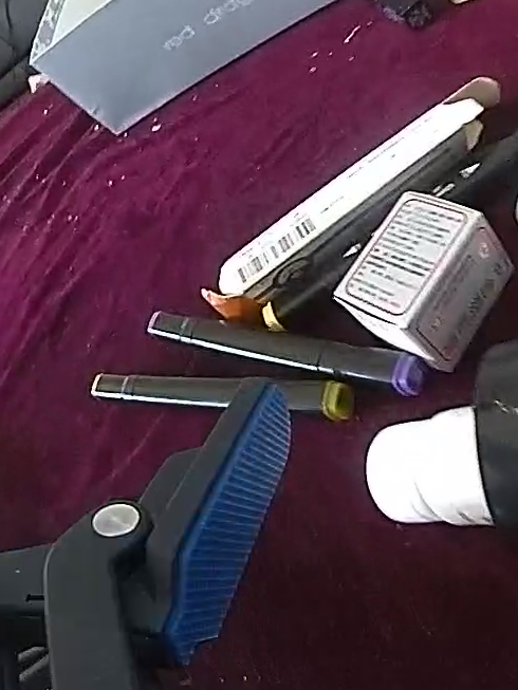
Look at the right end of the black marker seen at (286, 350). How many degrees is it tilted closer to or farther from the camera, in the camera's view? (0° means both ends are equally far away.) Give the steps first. Ends: right (425, 374); left (149, 321)
Axis, left to right (right, down, forward): [0.70, 0.13, -0.70]
Result: closer to the camera by 45°
